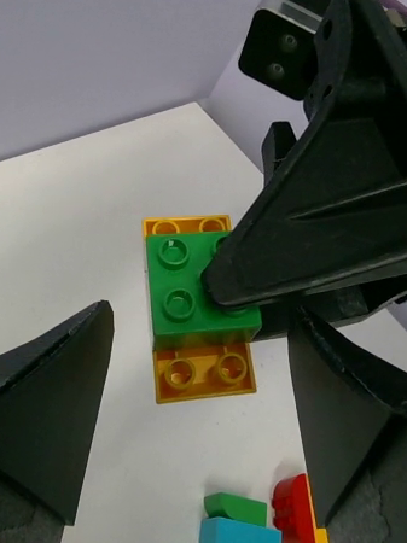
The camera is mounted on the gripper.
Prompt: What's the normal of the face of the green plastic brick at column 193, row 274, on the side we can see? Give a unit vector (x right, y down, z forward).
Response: (0.08, -0.34, -0.94)

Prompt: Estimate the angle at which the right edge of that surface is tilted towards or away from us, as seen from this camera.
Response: 4 deg away from us

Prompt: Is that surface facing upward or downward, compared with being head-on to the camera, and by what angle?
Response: 20 deg upward

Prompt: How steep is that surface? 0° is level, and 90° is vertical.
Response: 26 deg

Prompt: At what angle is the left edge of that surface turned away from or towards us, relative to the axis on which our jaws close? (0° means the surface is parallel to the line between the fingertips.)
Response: 6 deg towards us

